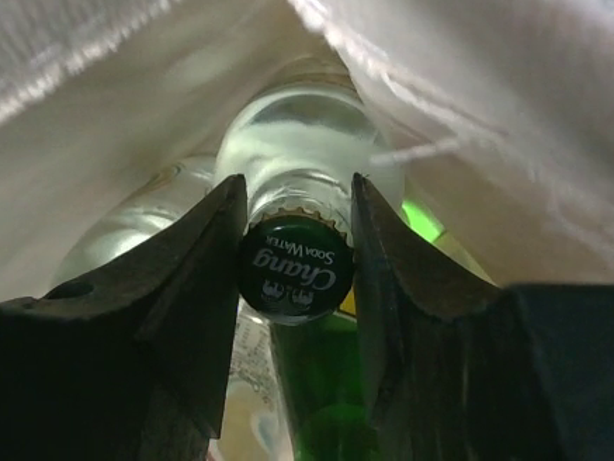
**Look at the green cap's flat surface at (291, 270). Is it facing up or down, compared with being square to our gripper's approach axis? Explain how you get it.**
Normal (right, down, forward): [0.00, 0.30, -0.95]
Fingers: [0.02, -0.88, 0.48]
Result: Up.

